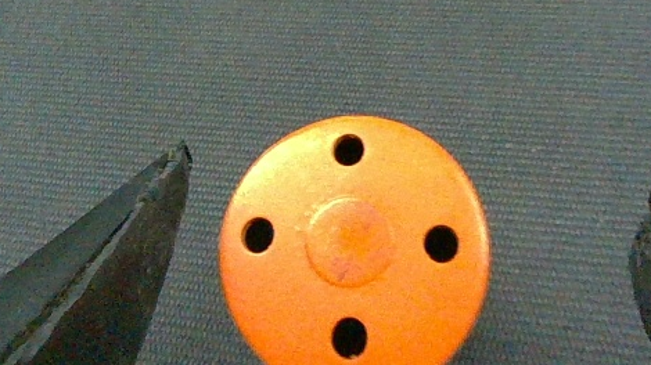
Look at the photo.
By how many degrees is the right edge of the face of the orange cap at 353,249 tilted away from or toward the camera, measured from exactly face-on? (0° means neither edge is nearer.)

4 degrees toward

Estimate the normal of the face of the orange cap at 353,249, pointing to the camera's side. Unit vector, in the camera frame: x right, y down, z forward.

x=-0.12, y=-0.23, z=-0.97

